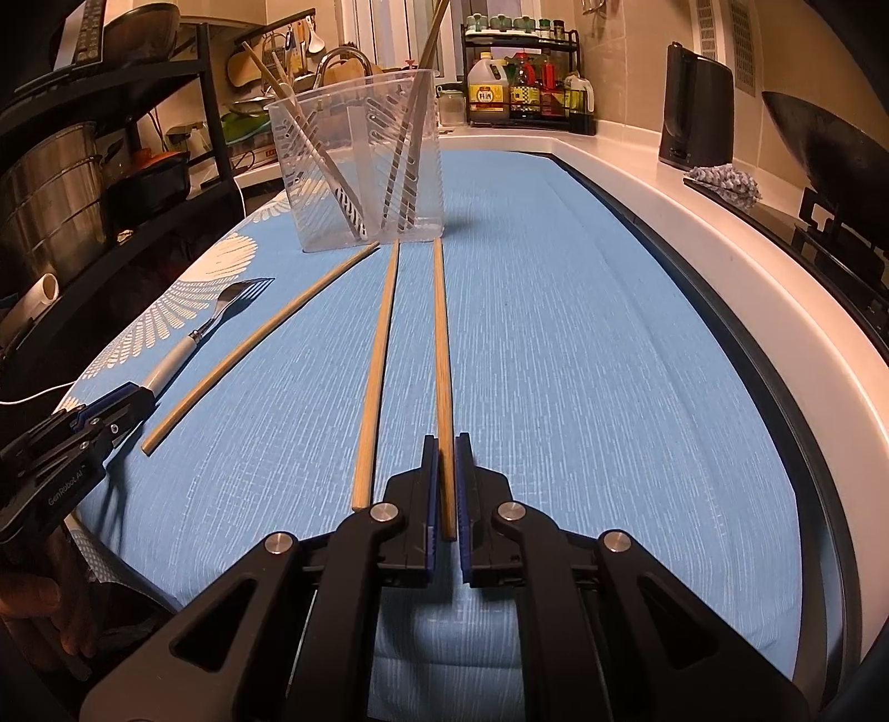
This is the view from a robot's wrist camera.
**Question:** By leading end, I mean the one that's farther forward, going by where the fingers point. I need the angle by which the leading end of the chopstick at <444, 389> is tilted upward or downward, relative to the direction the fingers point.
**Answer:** 27° upward

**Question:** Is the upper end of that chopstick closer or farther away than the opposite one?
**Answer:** farther away

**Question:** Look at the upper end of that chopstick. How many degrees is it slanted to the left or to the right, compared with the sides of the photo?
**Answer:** 3° to the left

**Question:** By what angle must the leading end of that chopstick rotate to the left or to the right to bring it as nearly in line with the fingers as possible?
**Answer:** turn it 2° to the right

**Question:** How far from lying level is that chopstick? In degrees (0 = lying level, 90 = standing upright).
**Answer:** 1°

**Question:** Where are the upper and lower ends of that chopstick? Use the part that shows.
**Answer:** <437, 238> and <451, 540>

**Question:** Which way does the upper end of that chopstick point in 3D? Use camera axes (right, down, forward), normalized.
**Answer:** x=-0.03, y=-0.66, z=0.75

